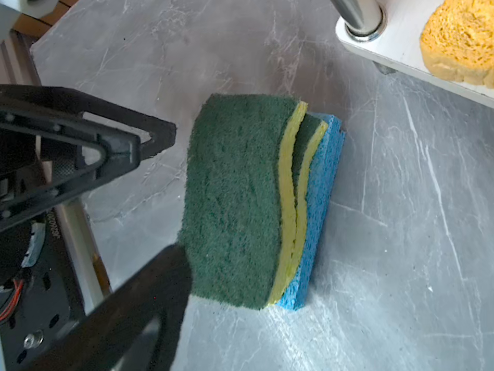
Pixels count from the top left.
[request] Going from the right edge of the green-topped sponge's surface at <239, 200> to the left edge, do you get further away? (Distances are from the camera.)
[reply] Yes.
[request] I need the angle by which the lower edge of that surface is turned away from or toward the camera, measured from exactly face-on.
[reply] 7 degrees toward.
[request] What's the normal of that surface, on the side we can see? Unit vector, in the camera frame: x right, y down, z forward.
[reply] x=-0.56, y=-0.12, z=-0.82
